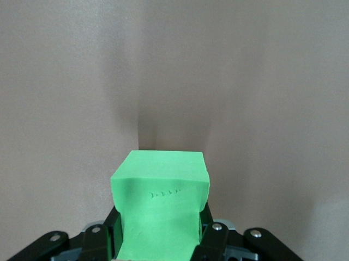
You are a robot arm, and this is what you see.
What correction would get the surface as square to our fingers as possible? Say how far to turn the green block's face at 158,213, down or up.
turn it up by 3°

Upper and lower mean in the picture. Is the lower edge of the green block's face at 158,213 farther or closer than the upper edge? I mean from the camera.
farther

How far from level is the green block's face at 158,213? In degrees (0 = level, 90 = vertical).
8°

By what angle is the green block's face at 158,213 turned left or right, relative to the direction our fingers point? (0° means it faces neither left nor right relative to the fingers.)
right by 2°

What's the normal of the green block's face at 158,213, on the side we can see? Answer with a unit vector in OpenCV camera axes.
[0.03, 0.17, -0.99]

